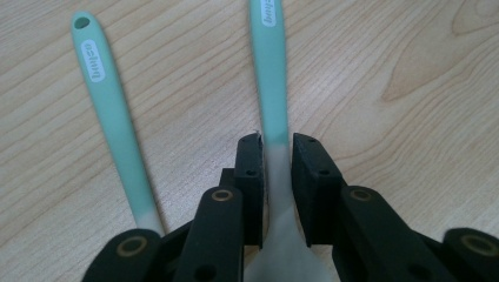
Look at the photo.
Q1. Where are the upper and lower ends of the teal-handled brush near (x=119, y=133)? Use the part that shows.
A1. (x=80, y=12) and (x=154, y=238)

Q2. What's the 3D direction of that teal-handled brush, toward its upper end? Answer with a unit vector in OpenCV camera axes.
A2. (-0.40, -0.89, 0.21)

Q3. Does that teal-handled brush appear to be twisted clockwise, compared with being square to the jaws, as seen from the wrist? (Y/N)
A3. N

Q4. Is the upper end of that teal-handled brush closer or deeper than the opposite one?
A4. Deeper

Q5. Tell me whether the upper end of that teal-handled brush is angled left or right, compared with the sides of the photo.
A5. Left

